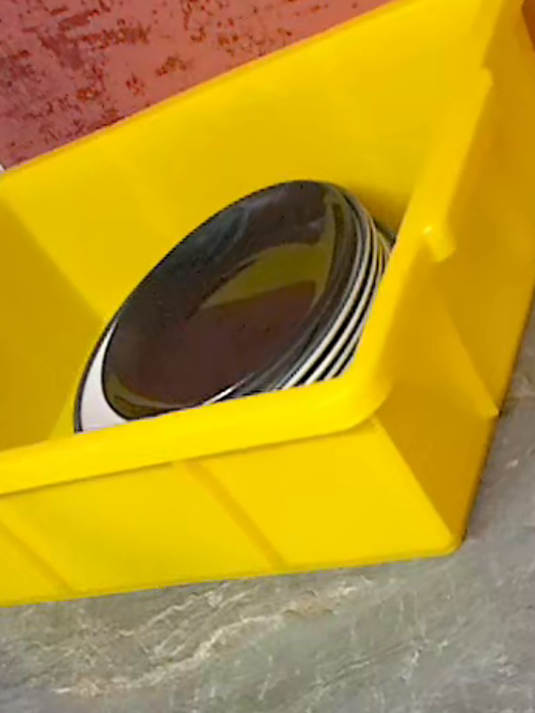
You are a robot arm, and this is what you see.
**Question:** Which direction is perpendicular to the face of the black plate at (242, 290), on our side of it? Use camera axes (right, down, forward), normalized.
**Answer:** x=-0.53, y=-0.69, z=-0.50

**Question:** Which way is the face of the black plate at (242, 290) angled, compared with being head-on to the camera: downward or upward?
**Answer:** up

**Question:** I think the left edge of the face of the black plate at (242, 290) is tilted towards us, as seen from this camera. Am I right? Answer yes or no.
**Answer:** no

